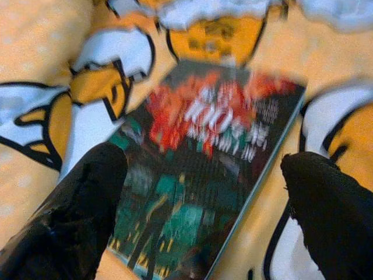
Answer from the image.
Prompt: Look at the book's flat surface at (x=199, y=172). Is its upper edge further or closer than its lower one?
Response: Further.

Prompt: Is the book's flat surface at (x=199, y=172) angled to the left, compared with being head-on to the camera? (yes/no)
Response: Yes.

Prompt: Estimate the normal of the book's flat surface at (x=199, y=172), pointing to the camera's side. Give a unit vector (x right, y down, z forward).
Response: [-0.23, -0.57, -0.79]

